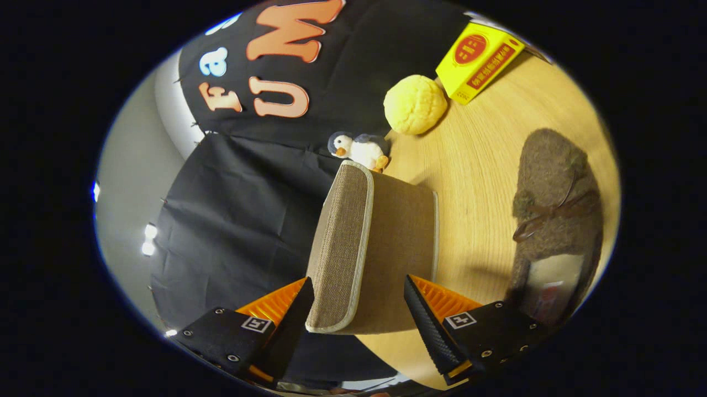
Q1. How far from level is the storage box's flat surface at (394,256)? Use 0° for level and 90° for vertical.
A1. 85°

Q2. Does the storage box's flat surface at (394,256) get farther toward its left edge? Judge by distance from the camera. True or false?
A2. false

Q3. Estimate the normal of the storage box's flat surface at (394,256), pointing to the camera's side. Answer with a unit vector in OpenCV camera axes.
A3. [0.41, -0.36, -0.84]

